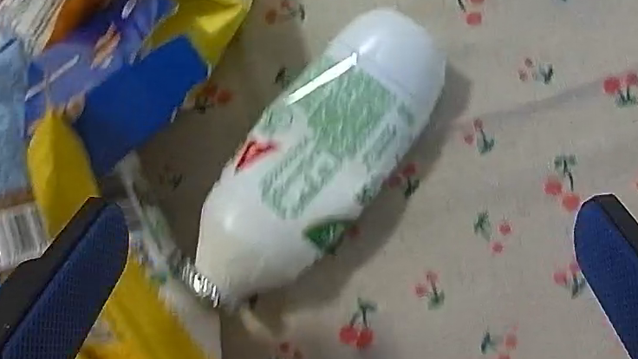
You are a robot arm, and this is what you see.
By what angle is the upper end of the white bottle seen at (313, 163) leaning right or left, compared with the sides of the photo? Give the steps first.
Ends: upper (417, 24); lower (208, 300)
Result: right by 37°
